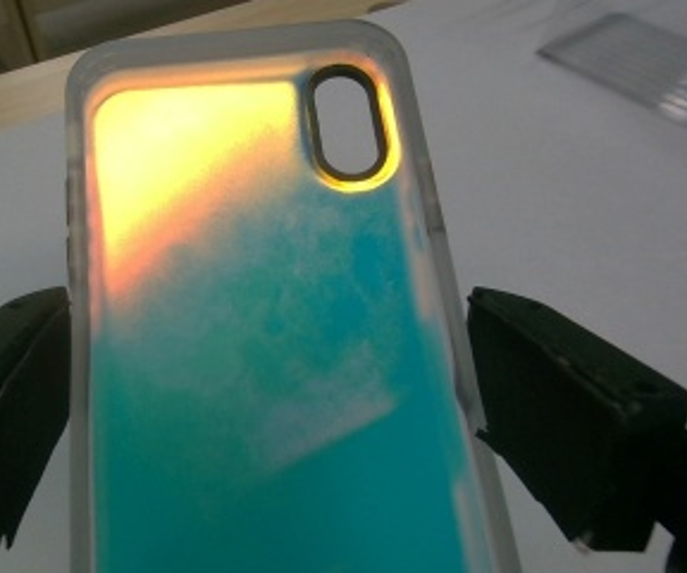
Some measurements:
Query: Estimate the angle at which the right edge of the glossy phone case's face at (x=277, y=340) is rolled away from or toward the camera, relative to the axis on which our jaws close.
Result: Toward by 1°.
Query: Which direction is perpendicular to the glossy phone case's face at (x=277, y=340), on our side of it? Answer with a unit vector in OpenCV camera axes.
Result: x=0.22, y=-0.23, z=-0.95
